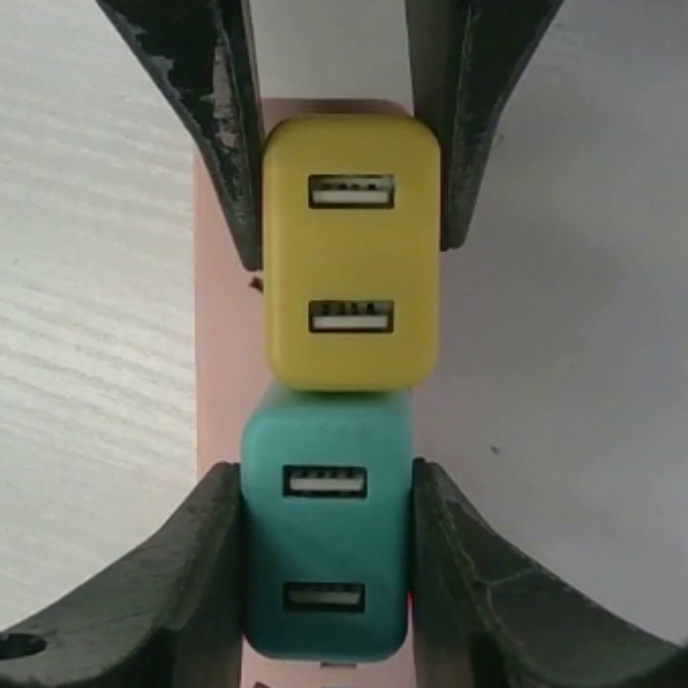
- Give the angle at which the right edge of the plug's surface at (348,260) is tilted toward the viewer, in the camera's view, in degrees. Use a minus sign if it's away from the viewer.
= 0
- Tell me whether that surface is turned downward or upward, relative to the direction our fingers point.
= Upward
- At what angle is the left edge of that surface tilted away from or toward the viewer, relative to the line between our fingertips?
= 1° away from the viewer
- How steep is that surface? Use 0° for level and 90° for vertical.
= 1°
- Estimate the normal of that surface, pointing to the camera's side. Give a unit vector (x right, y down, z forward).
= x=0.00, y=0.11, z=-0.99
